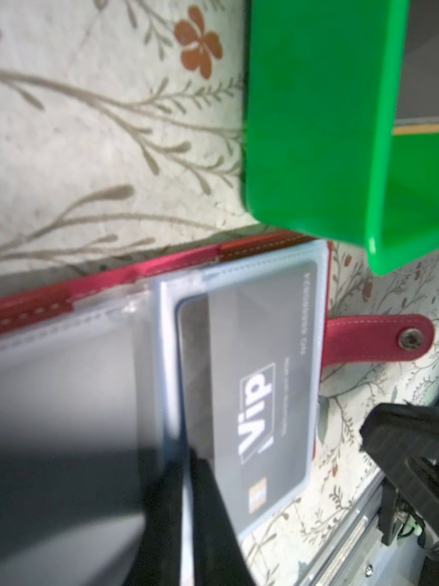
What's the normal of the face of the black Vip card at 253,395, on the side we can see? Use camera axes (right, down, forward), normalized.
[0.65, 0.23, -0.73]
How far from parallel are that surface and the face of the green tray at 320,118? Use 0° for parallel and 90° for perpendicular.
83 degrees
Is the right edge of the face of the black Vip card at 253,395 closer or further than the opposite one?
Further
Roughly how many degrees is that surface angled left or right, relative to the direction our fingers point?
Right by 34 degrees
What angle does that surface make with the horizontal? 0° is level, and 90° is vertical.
5 degrees
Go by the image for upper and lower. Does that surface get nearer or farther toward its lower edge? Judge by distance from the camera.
Farther
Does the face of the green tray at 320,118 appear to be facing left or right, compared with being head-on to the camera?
Left
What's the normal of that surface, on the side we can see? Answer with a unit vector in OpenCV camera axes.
[-0.84, 0.17, -0.52]
